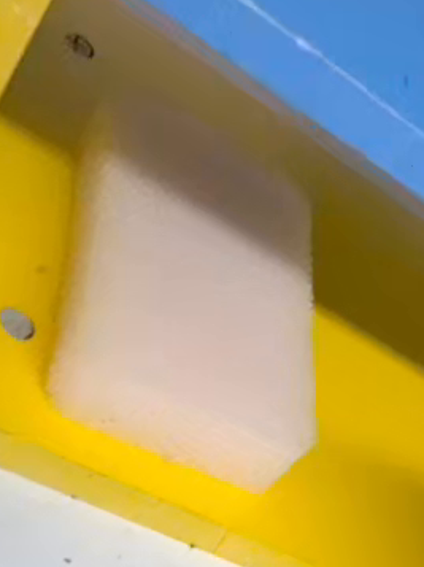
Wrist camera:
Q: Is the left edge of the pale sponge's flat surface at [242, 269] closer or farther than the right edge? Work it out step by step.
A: Normal (right, down, forward): (0.47, -0.60, -0.64)
Result: Closer
